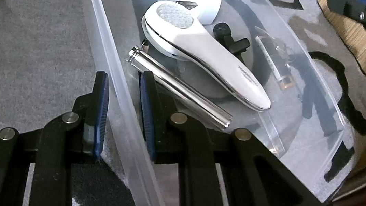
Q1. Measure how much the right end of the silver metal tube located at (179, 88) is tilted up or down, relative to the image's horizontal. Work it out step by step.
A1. Ends: right (228, 125); left (130, 50)
Result: 37 degrees down

